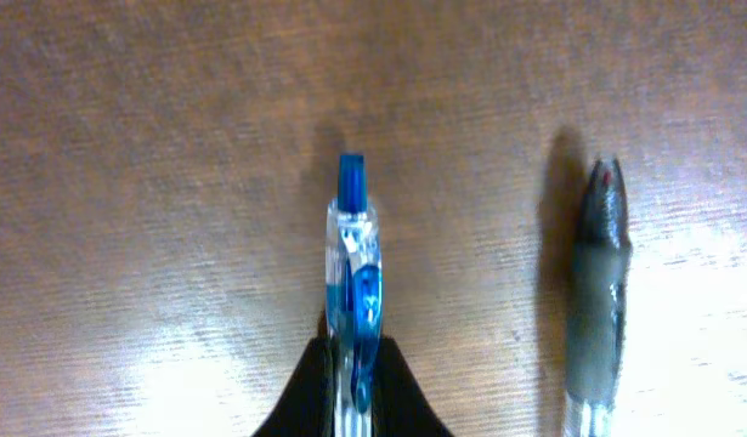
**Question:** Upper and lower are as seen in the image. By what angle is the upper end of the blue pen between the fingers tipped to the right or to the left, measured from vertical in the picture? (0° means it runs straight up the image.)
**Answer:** To the left by 1 deg

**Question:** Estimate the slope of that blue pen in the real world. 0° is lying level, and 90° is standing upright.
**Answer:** 15 deg

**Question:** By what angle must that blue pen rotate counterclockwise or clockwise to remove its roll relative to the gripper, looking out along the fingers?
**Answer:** Turn it clockwise by 1 deg

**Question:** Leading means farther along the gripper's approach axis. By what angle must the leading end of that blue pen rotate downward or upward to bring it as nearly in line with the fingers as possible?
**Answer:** Turn it downward by 68 deg

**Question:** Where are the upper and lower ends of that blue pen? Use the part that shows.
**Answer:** 352,154 and 356,436

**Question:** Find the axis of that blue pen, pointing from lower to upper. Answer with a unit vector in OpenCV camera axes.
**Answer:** x=-0.01, y=-1.00, z=-0.06

